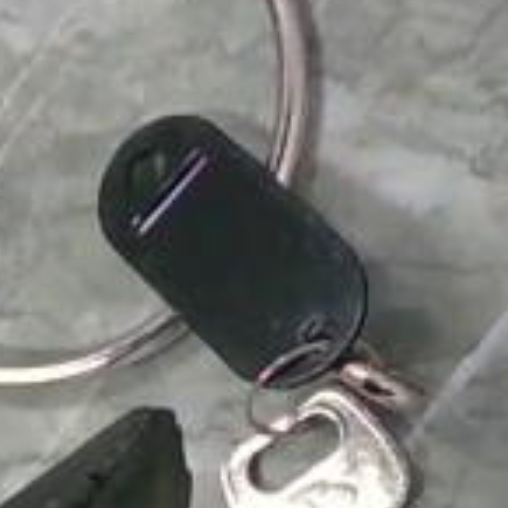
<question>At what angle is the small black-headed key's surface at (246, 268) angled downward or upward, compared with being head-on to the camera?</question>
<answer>Up by 15 deg.</answer>
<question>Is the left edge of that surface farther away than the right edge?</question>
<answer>Yes.</answer>
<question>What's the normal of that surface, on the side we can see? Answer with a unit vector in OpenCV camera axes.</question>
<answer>x=-0.40, y=-0.24, z=-0.88</answer>
